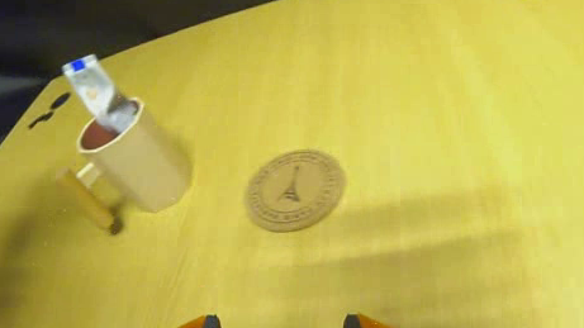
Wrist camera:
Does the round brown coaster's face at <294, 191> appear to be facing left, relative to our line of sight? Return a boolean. True
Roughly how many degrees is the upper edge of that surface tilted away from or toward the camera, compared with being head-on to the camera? Away by 40 degrees
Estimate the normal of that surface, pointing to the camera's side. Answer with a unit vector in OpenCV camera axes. x=-0.36, y=-0.65, z=-0.67
